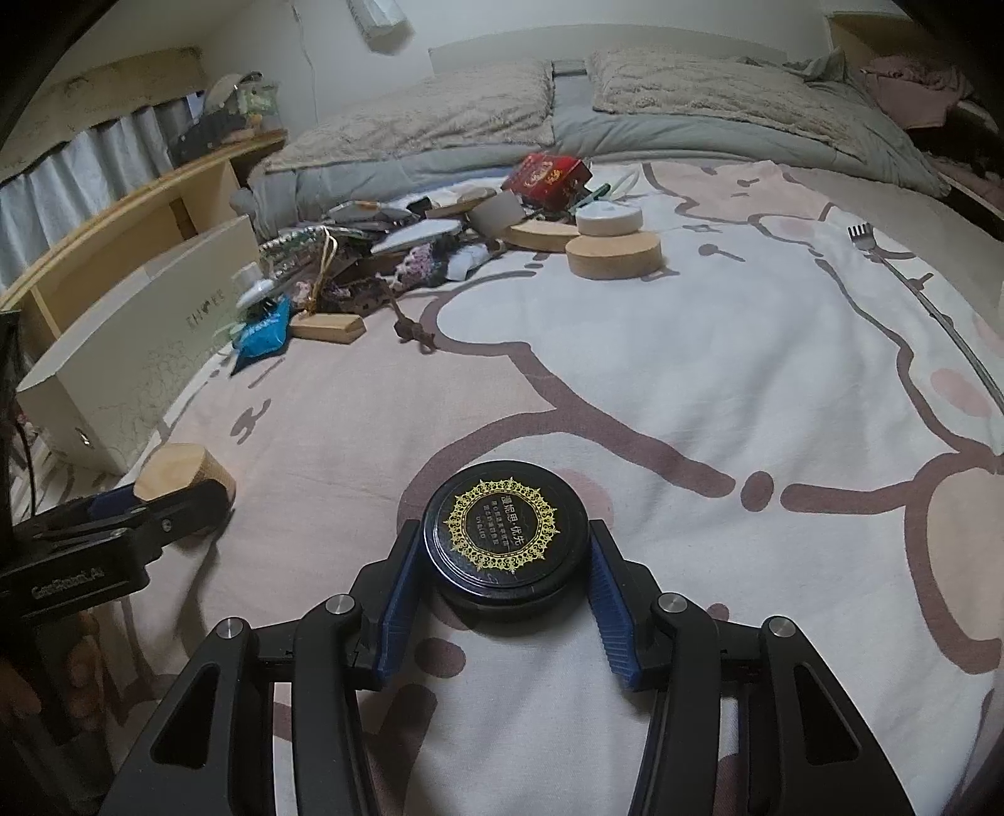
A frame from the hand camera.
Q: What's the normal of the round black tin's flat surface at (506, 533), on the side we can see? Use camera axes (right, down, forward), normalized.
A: (-0.05, -0.74, -0.68)
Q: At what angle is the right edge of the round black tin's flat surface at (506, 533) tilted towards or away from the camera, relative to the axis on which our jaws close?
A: Towards by 2°
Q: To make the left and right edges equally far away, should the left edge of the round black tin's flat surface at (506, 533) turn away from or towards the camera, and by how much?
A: Turn it towards the camera by 2°
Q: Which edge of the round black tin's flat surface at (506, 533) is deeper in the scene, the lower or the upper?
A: Upper
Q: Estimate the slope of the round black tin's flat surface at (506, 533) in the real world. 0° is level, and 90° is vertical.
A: 9°
